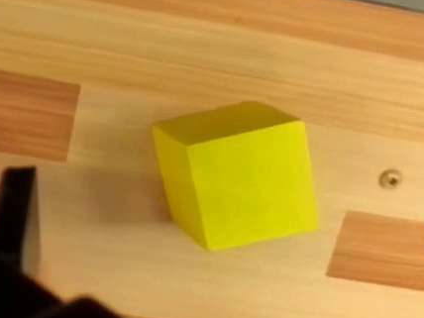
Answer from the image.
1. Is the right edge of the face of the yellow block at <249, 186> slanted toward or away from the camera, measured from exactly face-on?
away
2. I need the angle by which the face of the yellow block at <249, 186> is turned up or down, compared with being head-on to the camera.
24 deg down
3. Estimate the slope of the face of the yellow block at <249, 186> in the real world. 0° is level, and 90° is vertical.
4 deg
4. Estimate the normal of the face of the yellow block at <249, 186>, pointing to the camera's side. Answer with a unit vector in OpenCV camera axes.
x=0.23, y=0.36, z=-0.90
